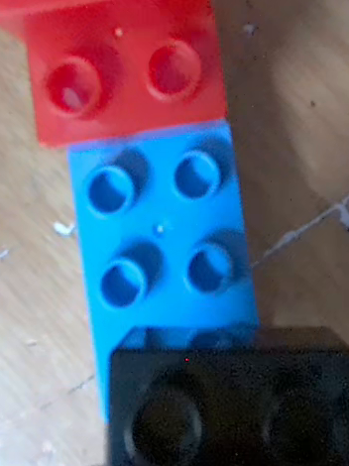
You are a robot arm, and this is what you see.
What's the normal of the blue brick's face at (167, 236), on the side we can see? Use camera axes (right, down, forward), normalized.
(0.00, 0.12, -0.99)
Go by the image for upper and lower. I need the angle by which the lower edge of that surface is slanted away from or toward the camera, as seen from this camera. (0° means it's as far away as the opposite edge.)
7° away
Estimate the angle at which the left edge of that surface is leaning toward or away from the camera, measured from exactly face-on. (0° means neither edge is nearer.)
1° away
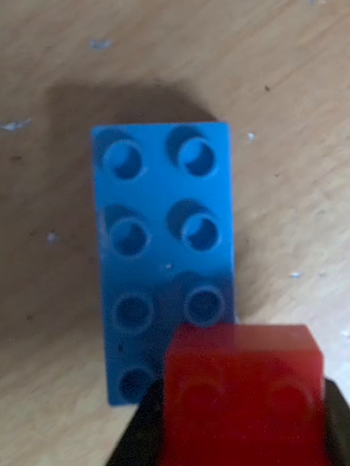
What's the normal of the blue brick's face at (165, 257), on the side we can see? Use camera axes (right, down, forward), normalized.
(-0.08, 0.23, -0.97)
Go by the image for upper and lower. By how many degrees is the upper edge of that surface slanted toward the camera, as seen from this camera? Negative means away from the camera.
16
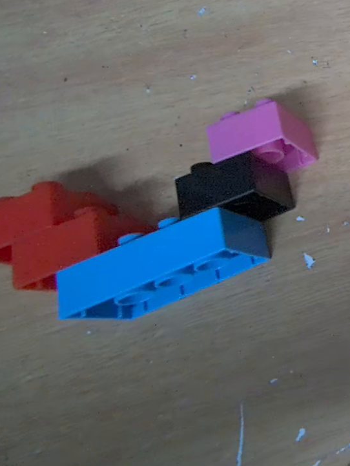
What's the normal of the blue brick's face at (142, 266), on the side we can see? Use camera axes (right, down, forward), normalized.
(-0.61, -0.18, -0.77)
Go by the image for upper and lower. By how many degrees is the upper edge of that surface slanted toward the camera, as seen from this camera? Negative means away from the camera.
-10
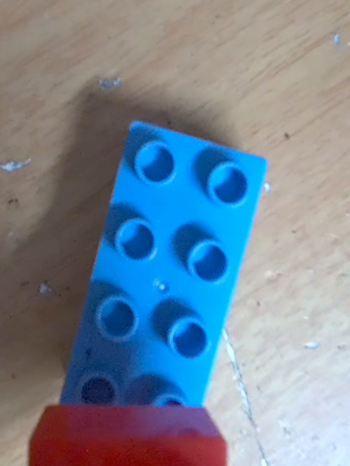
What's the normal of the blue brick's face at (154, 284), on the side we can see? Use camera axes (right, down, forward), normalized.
(0.06, 0.06, -1.00)
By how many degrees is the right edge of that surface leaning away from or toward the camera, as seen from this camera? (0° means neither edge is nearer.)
1° away
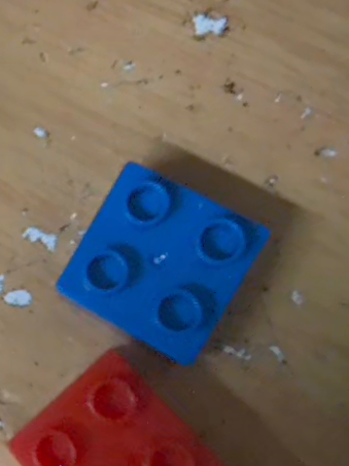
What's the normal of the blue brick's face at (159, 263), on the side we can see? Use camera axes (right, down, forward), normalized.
(0.14, -0.17, -0.97)
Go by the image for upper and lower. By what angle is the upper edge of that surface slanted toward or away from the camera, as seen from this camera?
8° away
